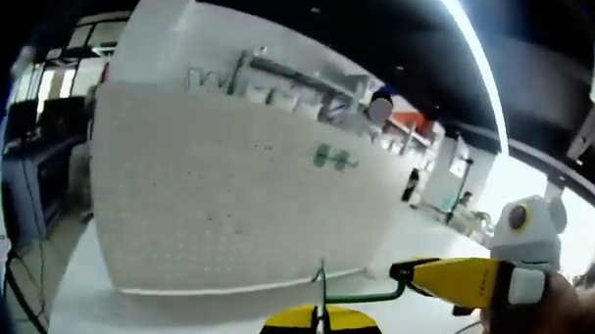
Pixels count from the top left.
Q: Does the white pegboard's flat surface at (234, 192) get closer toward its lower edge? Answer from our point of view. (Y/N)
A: N
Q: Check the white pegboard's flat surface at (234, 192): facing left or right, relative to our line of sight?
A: right
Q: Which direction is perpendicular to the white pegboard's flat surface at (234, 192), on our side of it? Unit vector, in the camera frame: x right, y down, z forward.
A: (0.45, 0.28, -0.85)
